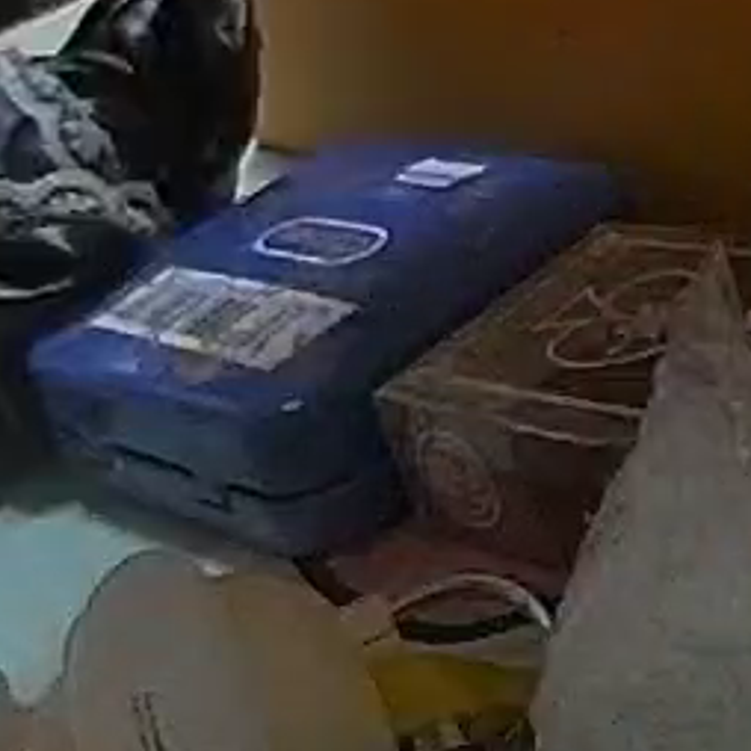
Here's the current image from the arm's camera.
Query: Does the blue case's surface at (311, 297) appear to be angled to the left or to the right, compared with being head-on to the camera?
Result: To the left.
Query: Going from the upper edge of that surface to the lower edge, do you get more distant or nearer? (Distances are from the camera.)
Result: Nearer.
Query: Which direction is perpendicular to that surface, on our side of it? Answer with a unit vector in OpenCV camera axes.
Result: x=-0.30, y=-0.84, z=-0.45
